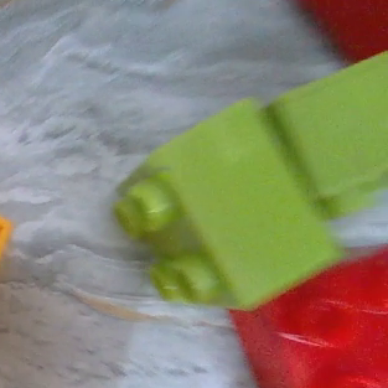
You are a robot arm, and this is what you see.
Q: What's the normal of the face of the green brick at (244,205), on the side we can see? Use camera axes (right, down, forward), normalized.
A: x=0.31, y=-0.17, z=-0.94
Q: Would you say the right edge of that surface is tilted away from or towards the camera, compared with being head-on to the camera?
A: away
